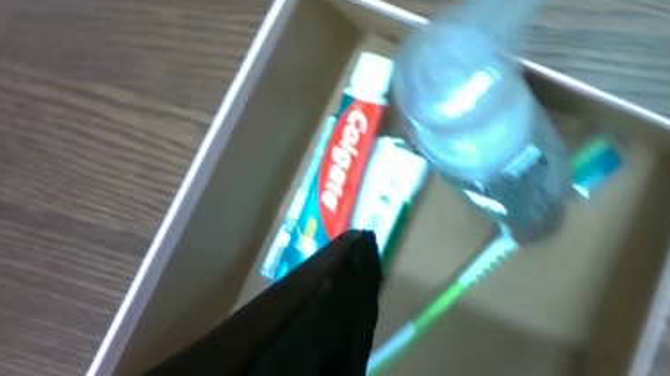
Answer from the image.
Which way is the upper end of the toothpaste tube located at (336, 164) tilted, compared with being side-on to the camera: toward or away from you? Toward.
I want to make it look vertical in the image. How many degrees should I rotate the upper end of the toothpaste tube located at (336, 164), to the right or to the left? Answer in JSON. {"turn": "left", "degrees": 23}
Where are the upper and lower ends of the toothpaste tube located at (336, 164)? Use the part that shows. (382, 57) and (284, 283)
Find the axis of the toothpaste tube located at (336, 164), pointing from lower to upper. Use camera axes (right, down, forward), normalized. x=0.36, y=-0.90, z=-0.26
